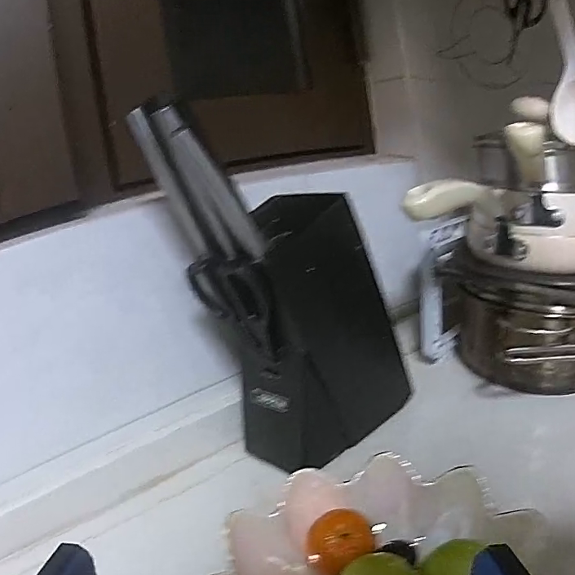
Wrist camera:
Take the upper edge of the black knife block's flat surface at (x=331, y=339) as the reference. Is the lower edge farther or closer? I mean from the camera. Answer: farther
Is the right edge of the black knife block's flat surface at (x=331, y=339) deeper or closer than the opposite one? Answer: deeper
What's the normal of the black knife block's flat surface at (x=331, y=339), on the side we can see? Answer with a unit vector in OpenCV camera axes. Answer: (0.68, 0.12, -0.72)
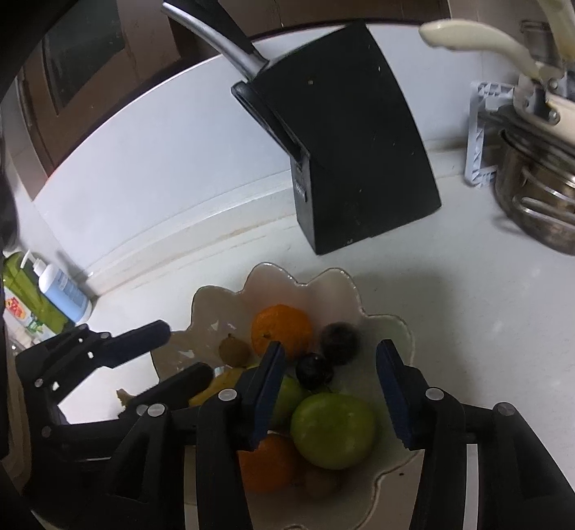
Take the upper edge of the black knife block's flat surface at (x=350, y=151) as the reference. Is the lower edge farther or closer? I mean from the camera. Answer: farther
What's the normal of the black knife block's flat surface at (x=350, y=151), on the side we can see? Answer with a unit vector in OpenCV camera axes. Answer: (0.21, 0.66, -0.73)
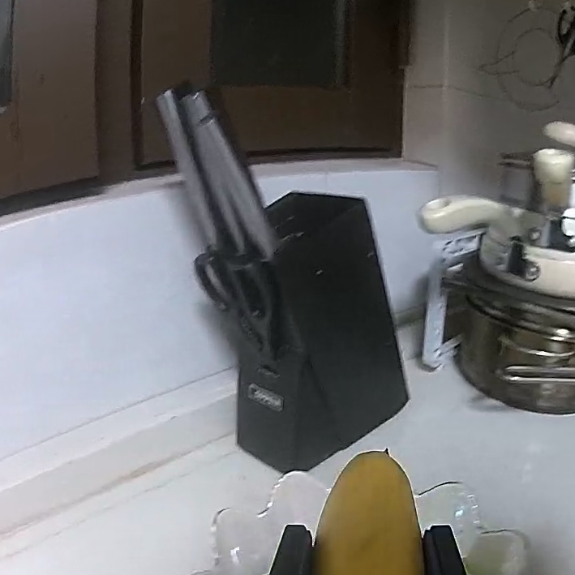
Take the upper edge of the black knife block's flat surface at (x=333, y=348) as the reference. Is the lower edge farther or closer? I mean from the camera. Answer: farther
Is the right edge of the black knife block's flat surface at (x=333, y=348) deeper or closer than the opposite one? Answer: deeper
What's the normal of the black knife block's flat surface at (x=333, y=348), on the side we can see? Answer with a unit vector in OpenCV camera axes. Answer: (0.65, 0.21, -0.73)
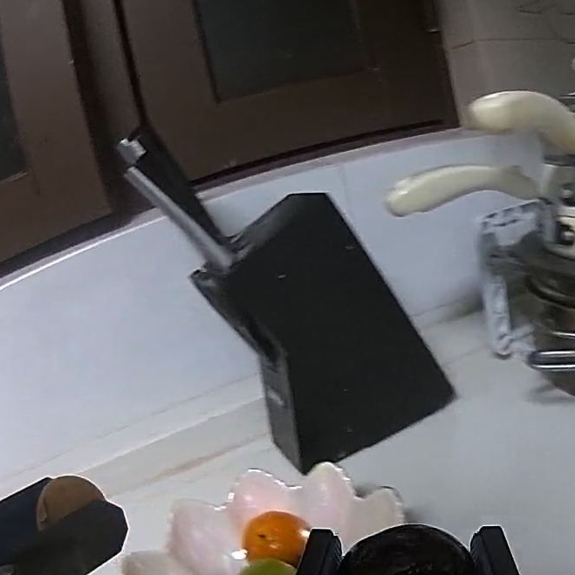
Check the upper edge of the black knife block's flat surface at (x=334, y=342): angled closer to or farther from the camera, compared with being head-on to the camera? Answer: closer
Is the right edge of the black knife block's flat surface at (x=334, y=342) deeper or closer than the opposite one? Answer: deeper
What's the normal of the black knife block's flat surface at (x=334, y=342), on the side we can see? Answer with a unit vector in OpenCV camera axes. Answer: (0.33, 0.18, -0.93)
